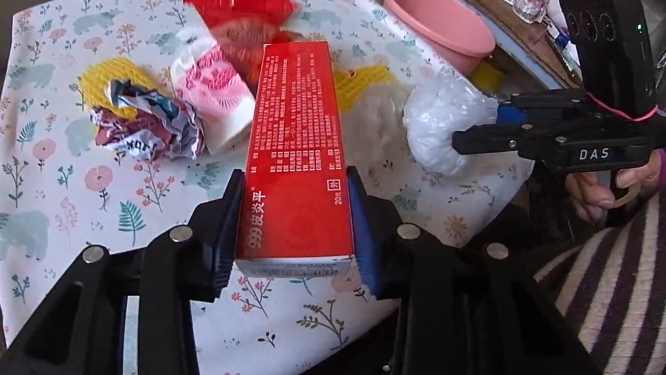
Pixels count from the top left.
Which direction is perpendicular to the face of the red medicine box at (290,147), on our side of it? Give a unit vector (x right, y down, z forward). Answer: [-0.01, -0.55, -0.84]
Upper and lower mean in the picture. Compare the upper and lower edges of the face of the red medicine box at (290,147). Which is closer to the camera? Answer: Lower.
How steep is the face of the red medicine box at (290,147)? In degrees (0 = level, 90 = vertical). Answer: 17 deg.
